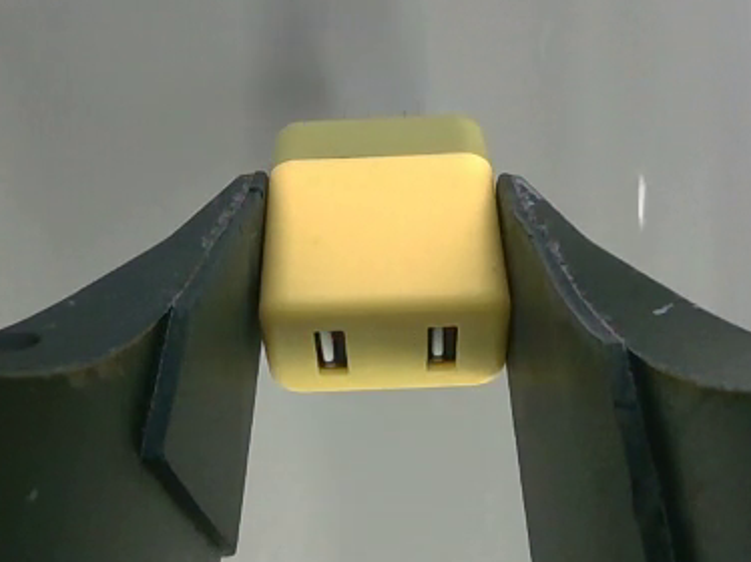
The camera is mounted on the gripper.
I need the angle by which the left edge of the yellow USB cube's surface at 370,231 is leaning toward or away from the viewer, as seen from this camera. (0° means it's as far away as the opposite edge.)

away by 4°

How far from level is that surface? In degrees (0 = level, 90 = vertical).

51°

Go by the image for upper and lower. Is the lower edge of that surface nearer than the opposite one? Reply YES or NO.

YES

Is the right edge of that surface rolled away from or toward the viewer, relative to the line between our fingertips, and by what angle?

toward by 2°

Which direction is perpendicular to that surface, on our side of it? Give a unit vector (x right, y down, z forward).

[-0.05, -0.51, -0.86]

